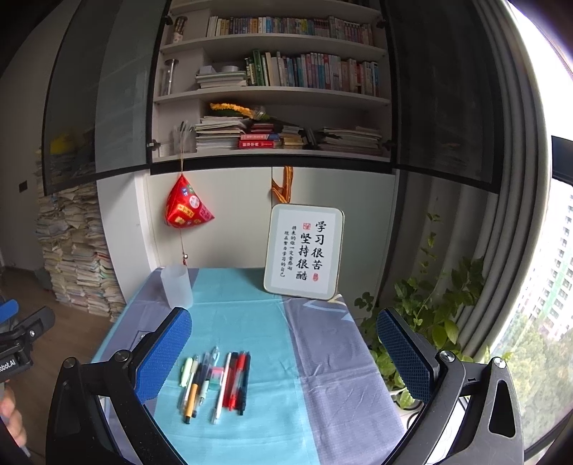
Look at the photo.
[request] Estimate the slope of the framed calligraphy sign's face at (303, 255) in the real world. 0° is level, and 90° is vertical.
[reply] 65°
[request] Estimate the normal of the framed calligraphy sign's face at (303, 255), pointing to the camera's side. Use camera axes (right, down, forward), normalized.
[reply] (-0.18, -0.11, -0.98)
